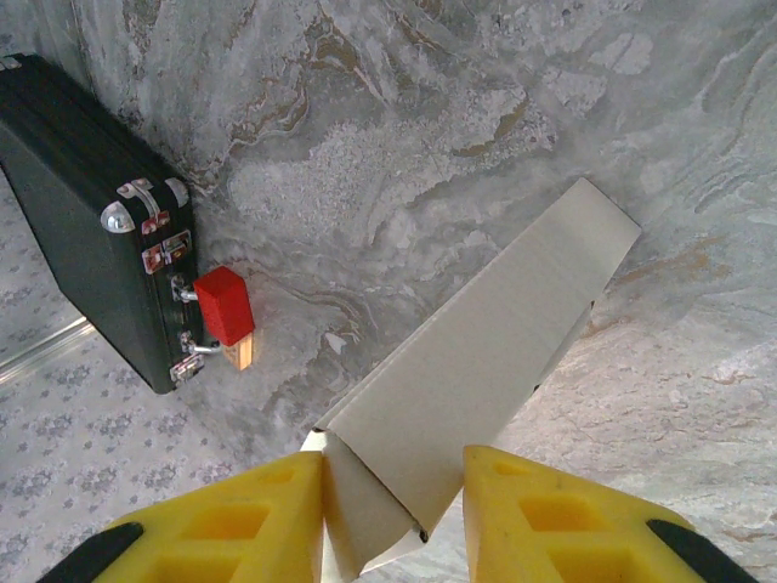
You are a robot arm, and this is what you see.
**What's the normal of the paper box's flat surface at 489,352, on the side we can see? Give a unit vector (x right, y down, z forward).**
[0.34, -0.47, -0.81]

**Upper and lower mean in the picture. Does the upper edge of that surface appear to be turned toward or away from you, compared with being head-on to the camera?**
away

